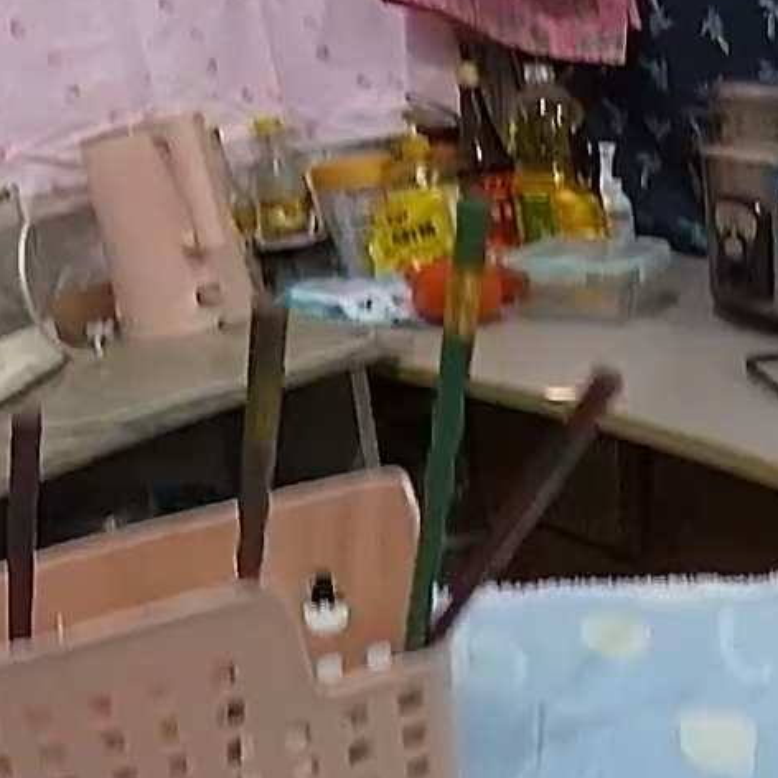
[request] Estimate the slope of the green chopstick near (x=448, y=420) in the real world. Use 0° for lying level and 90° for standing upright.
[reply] 76°
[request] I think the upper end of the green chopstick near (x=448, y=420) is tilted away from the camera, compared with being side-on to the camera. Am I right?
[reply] no
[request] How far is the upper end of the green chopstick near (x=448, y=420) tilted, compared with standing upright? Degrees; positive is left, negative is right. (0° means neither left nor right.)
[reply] -14
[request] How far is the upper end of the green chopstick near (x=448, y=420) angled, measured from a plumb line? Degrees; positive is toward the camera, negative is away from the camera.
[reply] 0
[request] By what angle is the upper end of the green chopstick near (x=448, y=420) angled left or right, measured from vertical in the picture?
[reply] 7° right
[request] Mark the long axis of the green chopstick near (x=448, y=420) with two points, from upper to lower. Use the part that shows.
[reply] (x=474, y=194) and (x=414, y=649)
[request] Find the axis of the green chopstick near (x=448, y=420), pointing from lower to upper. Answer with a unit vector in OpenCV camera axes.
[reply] [0.11, -0.95, -0.31]
